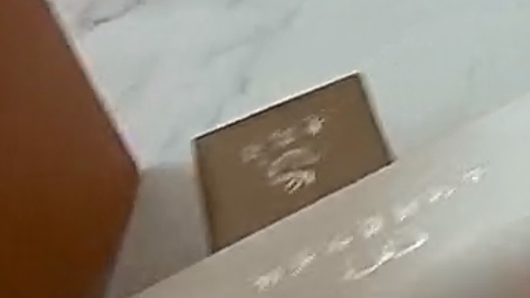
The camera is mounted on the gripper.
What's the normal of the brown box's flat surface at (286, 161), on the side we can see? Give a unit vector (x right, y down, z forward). (-0.35, -0.70, -0.62)
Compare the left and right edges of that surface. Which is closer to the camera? The right edge
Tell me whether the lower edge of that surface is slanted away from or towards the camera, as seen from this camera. Towards the camera
